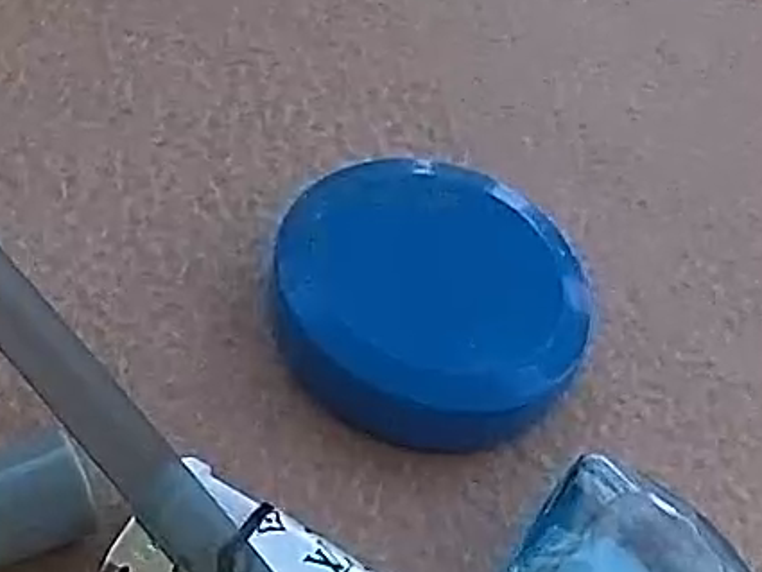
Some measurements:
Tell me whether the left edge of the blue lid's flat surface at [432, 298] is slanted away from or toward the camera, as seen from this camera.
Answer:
Toward the camera
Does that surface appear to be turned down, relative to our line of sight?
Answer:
Nope
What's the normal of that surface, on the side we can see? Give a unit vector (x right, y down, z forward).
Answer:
x=0.17, y=-0.60, z=-0.78
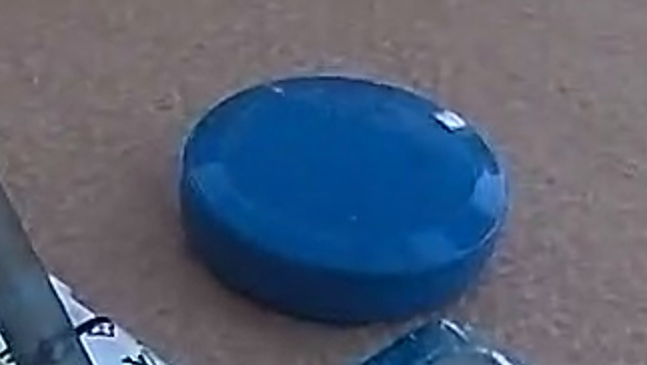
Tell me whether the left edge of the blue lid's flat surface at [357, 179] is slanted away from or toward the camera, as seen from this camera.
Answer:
Toward the camera
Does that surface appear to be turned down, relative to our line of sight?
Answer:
Nope
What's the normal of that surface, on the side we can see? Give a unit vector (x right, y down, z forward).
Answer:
x=0.11, y=-0.73, z=-0.68
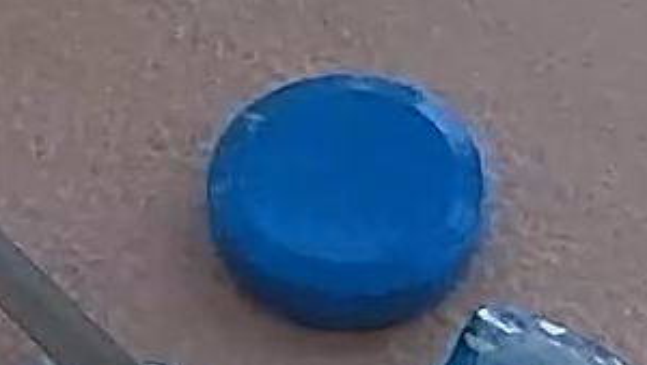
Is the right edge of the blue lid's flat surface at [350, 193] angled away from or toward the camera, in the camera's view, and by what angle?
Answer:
0°
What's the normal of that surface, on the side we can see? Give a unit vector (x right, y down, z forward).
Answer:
x=-0.01, y=-0.59, z=-0.81
